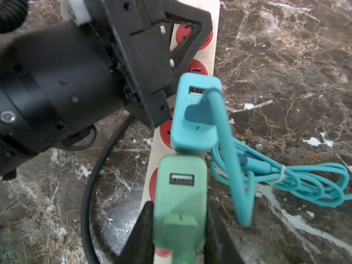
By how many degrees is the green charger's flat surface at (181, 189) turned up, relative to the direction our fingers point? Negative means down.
44
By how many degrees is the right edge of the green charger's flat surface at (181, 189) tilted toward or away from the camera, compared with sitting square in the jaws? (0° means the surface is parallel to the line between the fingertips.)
0°
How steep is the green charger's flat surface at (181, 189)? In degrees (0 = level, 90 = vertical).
8°
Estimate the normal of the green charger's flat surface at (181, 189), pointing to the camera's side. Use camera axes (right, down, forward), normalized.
x=-0.01, y=-0.21, z=-0.98
